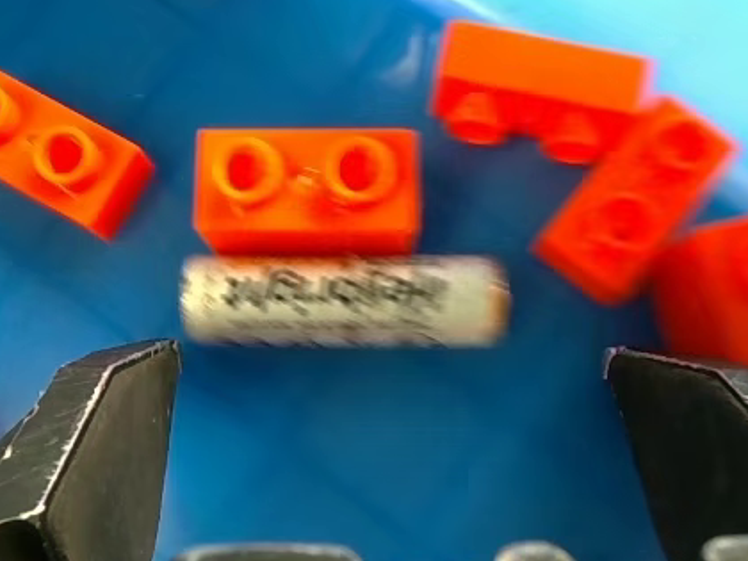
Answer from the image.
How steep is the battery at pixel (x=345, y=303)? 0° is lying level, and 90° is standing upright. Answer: 3°.
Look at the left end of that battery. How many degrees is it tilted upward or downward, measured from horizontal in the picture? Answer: 1° up.
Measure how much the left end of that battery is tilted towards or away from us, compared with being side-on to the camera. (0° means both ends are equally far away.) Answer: 1° towards.
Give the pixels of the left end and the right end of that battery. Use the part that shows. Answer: (x=180, y=301) and (x=510, y=305)
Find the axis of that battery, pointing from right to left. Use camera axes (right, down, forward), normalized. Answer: (-1.00, -0.01, -0.05)
